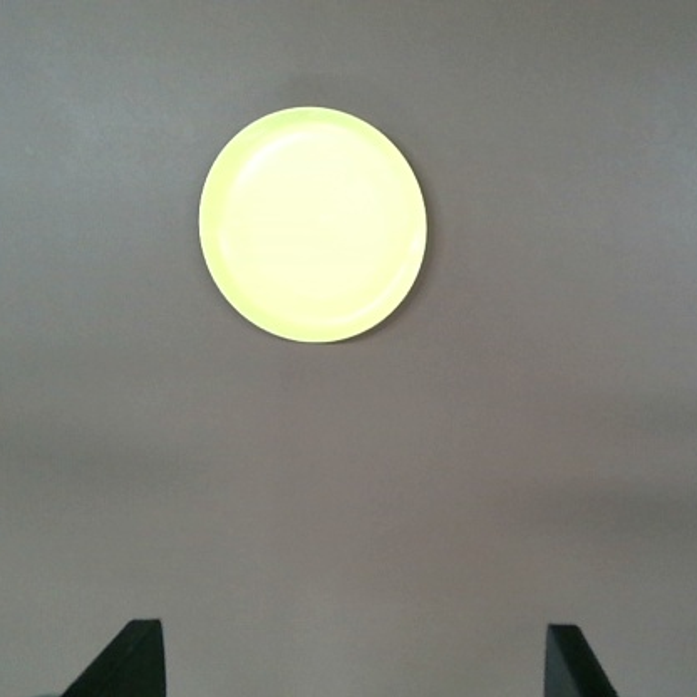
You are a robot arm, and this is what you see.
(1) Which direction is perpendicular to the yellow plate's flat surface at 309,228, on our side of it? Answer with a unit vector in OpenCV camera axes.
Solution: (-0.11, 0.16, -0.98)
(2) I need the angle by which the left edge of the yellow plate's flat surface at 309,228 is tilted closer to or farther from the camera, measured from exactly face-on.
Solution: 10° farther
